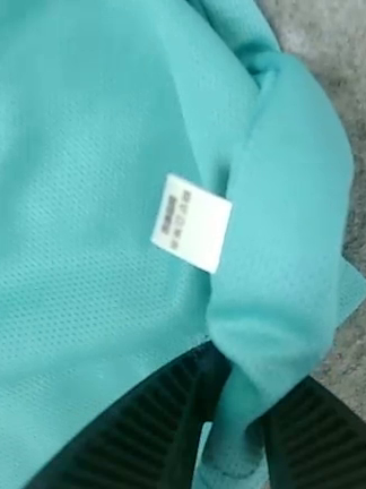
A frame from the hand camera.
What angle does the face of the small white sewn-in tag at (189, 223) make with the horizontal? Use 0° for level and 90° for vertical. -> 57°.
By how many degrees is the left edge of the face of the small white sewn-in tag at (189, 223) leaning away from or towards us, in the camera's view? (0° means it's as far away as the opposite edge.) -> 48° away from us.
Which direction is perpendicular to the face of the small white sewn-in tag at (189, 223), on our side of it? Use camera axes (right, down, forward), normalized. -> [-0.75, -0.10, -0.65]
